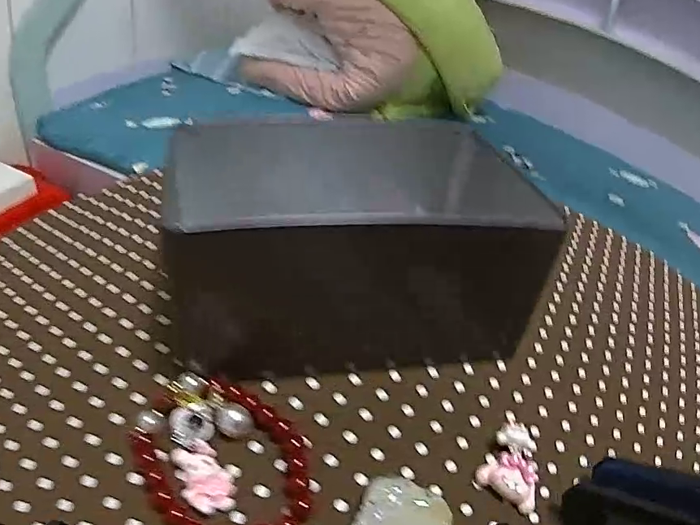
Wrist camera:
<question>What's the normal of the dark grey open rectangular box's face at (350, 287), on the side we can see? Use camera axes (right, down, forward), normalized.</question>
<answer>[0.24, 0.58, -0.78]</answer>
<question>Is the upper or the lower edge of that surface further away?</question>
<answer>Lower.</answer>
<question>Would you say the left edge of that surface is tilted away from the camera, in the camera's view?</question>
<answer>No.</answer>
